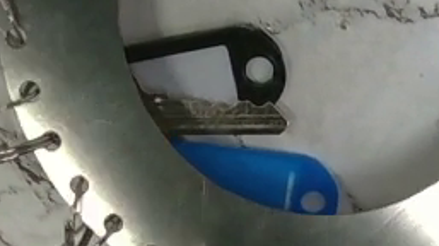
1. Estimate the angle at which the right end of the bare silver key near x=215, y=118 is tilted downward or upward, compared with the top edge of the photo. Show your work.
Ends: right x=286, y=120; left x=143, y=116
Result: 2° downward.
